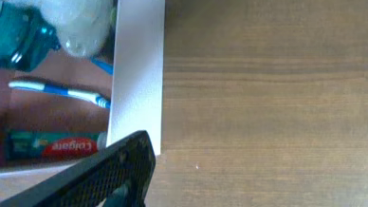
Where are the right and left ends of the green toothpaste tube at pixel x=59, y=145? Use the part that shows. x=105, y=144 and x=3, y=147
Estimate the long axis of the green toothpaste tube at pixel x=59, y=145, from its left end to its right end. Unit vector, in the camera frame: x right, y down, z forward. [0.86, -0.01, -0.50]
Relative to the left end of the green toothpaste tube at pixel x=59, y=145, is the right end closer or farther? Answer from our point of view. closer
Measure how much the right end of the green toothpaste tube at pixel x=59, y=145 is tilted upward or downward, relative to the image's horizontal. 2° upward
